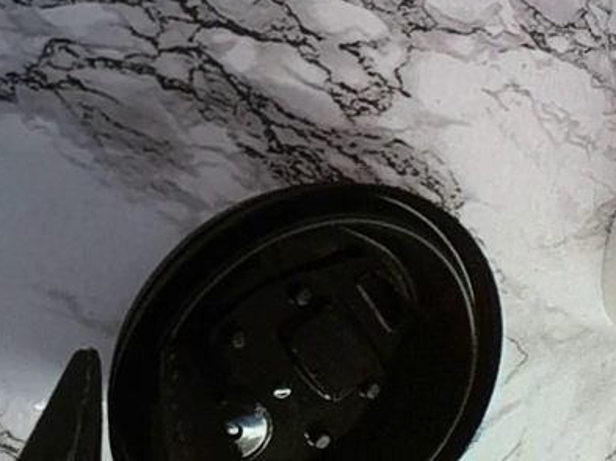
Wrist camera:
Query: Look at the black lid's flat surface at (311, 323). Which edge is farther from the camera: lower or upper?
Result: lower
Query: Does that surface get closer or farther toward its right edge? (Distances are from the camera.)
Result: farther
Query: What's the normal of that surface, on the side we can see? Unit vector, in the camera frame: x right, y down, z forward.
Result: (0.32, 0.24, -0.92)
